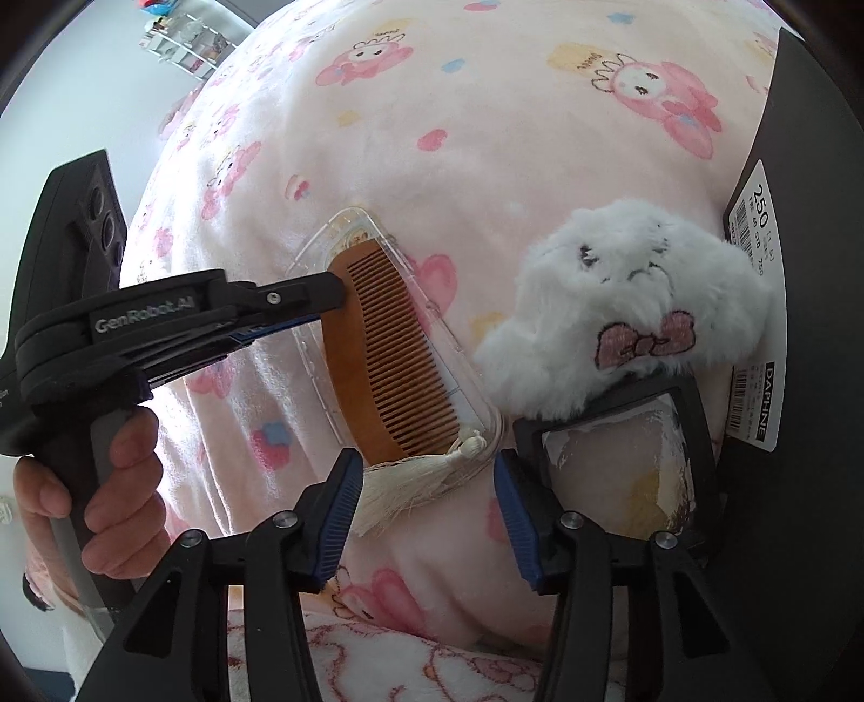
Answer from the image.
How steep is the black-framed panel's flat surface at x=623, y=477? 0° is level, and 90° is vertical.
4°.

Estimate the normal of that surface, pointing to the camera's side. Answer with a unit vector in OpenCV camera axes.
(-0.34, -0.15, -0.93)

